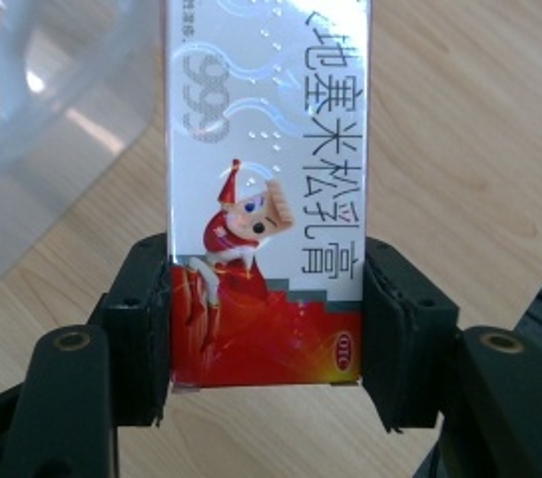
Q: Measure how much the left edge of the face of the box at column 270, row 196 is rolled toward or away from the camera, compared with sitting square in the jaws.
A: Toward by 1°
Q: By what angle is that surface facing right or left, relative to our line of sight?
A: Right by 8°
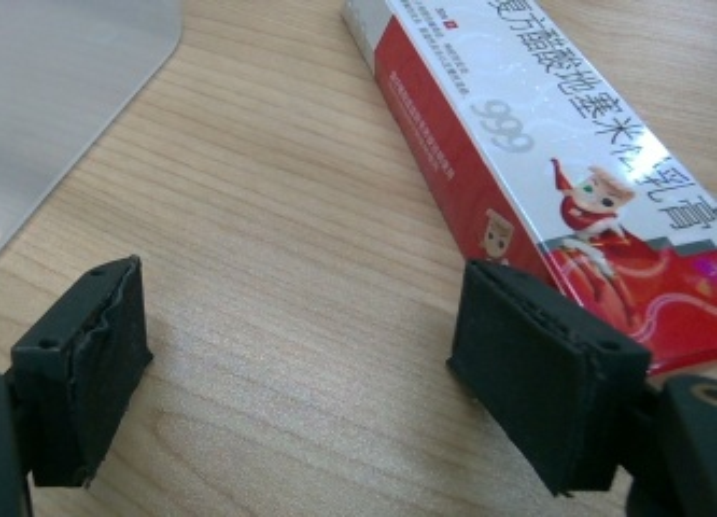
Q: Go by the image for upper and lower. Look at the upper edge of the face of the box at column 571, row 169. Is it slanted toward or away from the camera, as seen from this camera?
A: Away
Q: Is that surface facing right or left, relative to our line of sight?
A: Right
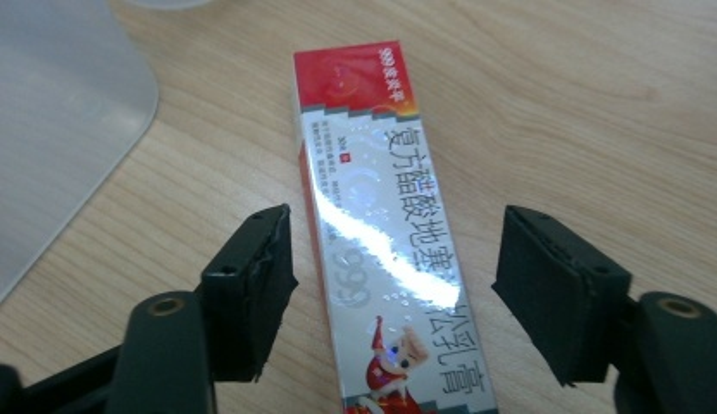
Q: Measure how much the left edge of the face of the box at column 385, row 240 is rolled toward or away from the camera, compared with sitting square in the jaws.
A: Away by 1°
